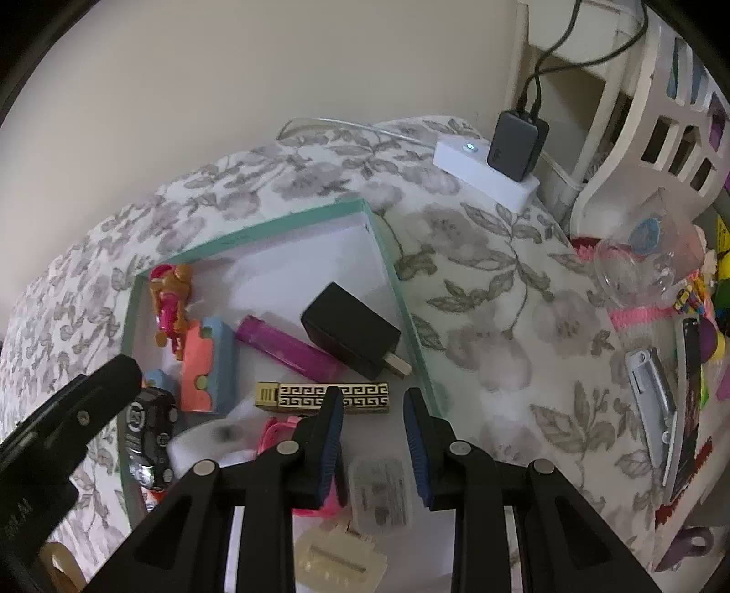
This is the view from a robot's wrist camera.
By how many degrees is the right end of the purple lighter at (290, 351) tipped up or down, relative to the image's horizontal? down by 29 deg
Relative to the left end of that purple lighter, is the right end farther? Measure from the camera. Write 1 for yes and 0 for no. 0
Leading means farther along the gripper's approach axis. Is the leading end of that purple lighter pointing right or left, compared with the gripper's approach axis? left
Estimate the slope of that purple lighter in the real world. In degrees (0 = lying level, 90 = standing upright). 1 deg
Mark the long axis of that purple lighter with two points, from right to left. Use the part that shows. (341, 378) and (240, 322)
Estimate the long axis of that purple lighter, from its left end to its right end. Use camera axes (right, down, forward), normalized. [0.89, 0.38, -0.27]
